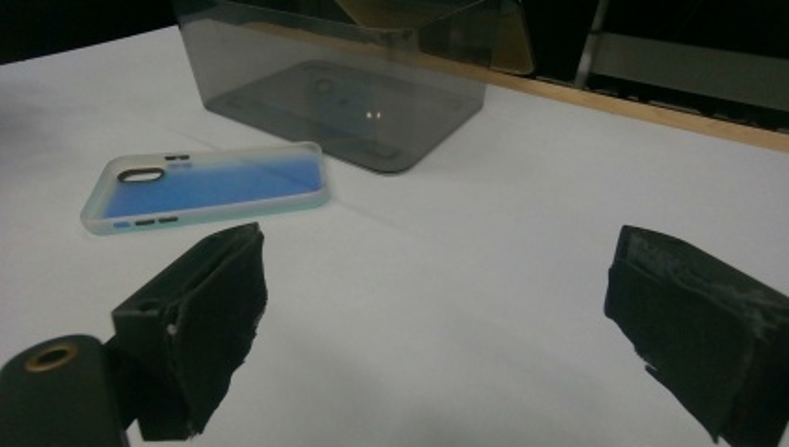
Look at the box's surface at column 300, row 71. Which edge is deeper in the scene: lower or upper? Lower.
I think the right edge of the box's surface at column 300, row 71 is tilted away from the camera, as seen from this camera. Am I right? Nope.
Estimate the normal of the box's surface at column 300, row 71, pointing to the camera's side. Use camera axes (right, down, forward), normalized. x=-0.54, y=0.53, z=-0.65
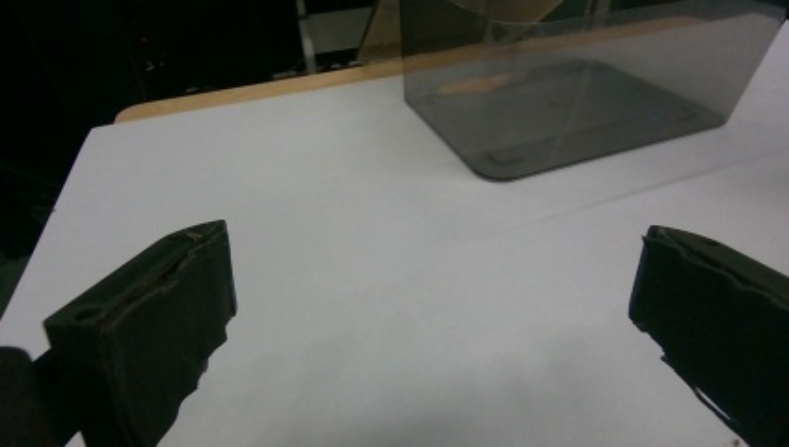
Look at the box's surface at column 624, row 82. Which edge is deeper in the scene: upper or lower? Lower.
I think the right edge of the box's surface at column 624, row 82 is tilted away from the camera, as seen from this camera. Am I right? Yep.
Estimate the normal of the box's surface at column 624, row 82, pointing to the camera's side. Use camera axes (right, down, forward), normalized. x=0.34, y=0.60, z=-0.73
